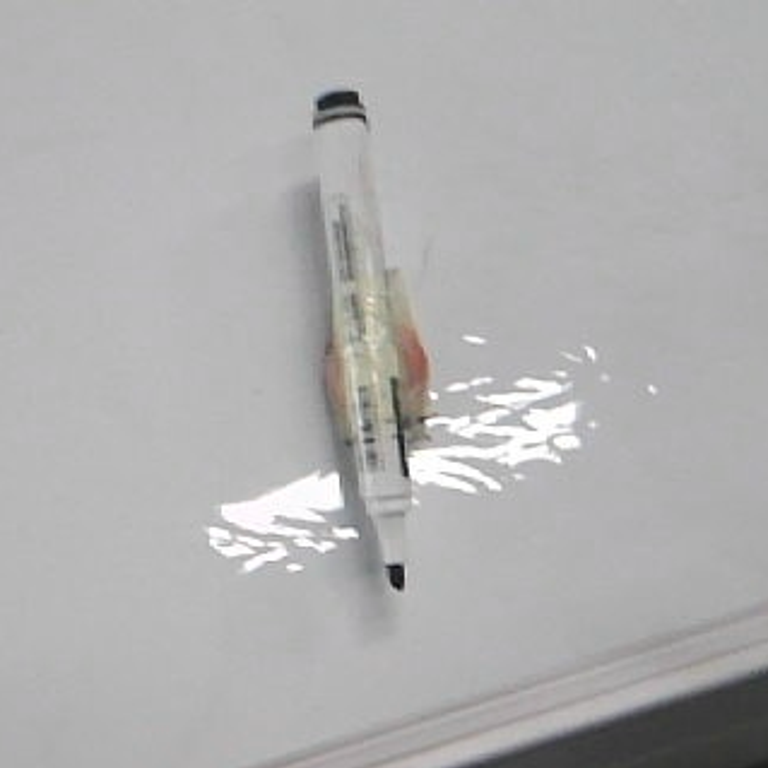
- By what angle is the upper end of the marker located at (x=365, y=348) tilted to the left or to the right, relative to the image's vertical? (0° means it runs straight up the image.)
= To the left by 7°
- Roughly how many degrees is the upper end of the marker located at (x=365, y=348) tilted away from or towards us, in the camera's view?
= Away from us by 7°
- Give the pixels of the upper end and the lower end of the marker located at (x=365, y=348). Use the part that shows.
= (x=332, y=91) and (x=396, y=589)
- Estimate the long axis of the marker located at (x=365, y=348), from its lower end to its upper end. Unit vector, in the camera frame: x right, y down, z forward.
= x=-0.14, y=-0.99, z=0.09
